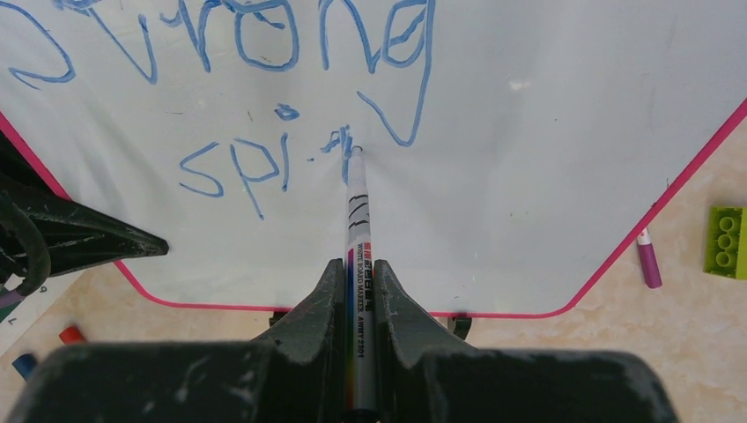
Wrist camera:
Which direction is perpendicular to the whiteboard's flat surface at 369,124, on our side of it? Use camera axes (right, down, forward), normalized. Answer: x=-0.02, y=0.75, z=-0.66
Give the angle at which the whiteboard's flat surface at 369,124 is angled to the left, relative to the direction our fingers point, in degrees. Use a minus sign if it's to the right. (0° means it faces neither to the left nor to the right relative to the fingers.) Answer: 1
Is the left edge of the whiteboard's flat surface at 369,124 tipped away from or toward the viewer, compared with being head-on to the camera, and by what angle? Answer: away by 2°
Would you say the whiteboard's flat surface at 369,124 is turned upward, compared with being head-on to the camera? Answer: nope
